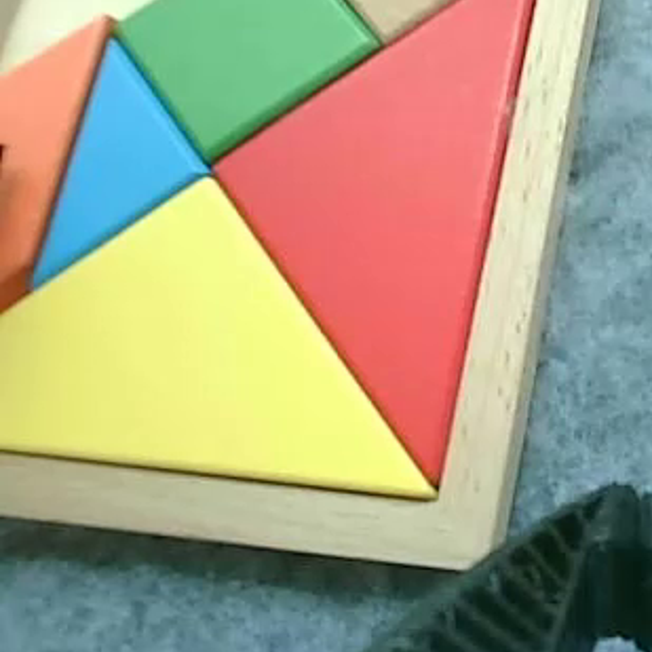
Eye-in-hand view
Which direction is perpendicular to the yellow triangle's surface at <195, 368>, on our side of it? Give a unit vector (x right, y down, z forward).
x=-0.38, y=-0.28, z=-0.88
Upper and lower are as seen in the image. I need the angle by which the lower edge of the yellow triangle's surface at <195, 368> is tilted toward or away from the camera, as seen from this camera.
16 degrees toward
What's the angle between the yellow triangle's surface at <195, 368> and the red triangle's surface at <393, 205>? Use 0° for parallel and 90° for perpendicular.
1 degree
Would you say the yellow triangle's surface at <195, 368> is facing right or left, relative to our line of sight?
left
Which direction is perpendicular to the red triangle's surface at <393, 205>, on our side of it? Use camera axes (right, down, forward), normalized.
x=-0.36, y=-0.29, z=-0.89
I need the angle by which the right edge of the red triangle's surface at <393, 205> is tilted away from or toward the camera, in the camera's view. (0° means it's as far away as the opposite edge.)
19 degrees toward
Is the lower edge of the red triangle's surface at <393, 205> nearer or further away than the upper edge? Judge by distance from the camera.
nearer
